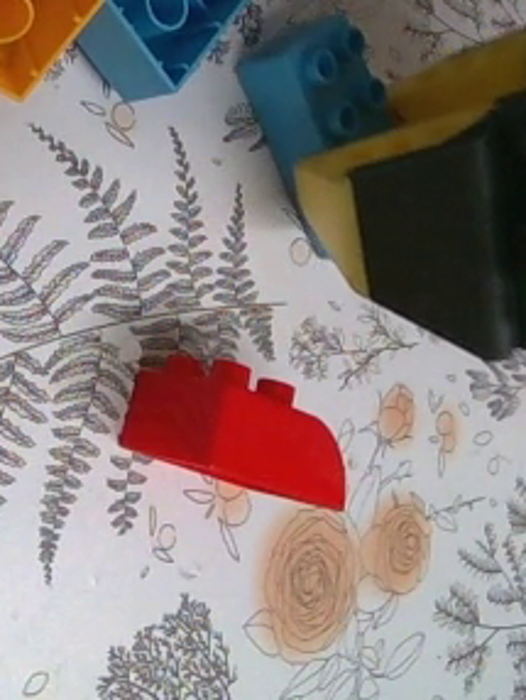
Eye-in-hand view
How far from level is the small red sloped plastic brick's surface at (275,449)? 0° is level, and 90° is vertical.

2°.

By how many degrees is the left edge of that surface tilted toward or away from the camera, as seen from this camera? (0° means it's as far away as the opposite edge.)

Toward by 45°.

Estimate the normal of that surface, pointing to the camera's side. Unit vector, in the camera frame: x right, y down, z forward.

x=0.70, y=0.05, z=-0.71

